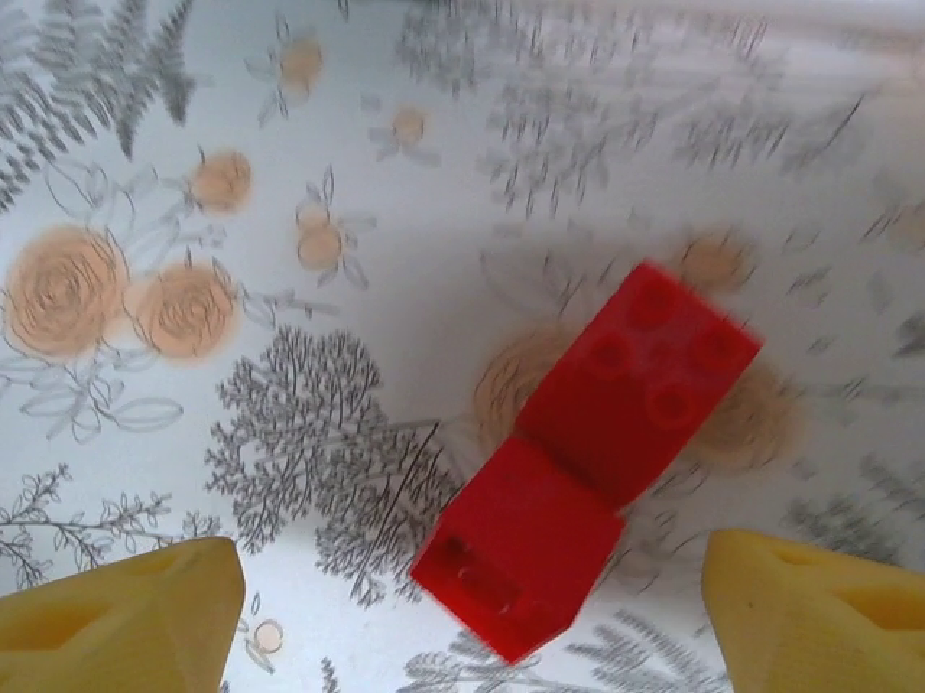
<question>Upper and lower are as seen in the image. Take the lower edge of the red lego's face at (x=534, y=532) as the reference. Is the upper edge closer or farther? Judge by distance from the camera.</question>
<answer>farther</answer>
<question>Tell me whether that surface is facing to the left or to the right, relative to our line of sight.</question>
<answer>right</answer>
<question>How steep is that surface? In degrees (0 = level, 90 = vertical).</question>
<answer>30 deg</answer>
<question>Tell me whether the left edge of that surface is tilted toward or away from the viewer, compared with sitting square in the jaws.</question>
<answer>toward</answer>
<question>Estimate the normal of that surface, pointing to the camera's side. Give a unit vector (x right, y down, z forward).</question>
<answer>(0.15, -0.57, -0.81)</answer>
